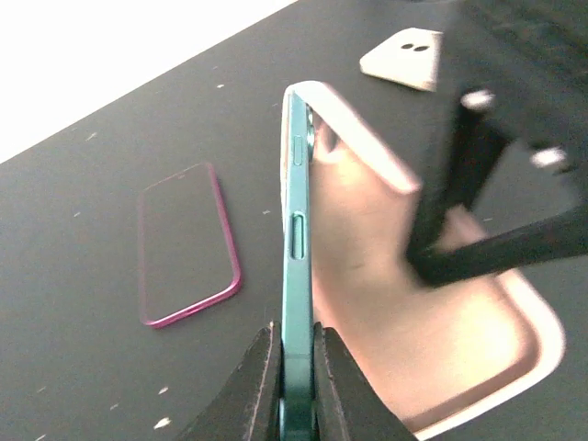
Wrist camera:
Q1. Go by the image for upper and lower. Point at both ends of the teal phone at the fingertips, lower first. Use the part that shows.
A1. (x=297, y=440) and (x=298, y=91)

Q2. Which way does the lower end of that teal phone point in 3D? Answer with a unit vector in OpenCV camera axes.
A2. (-0.01, 0.74, -0.67)

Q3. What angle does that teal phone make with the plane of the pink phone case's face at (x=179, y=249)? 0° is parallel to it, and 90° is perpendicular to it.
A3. 2 deg.

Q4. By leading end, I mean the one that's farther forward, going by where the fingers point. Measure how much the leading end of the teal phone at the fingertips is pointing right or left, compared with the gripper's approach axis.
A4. 0 deg.

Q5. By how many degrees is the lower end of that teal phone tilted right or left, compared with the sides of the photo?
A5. 0 deg.

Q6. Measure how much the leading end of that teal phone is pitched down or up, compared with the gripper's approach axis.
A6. Up by 23 deg.

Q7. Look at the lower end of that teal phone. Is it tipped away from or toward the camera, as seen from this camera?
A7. Toward.

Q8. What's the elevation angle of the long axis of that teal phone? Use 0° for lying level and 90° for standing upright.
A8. 0 deg.

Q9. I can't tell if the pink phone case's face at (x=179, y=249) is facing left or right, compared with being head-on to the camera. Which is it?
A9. Left.

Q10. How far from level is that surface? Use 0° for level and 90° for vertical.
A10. 2 deg.

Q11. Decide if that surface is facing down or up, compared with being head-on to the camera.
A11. Up.

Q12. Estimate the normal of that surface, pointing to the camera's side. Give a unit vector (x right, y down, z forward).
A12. (-0.28, -0.62, -0.73)

